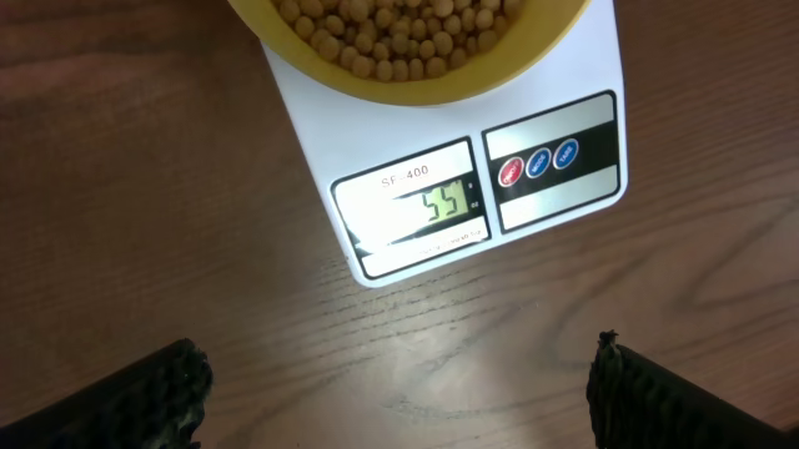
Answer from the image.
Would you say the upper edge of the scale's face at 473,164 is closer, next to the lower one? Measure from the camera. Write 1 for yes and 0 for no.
1
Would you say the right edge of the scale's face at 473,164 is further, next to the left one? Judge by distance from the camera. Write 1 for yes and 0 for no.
1
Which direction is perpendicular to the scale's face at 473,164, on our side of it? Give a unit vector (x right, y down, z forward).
[0.17, 0.37, -0.91]
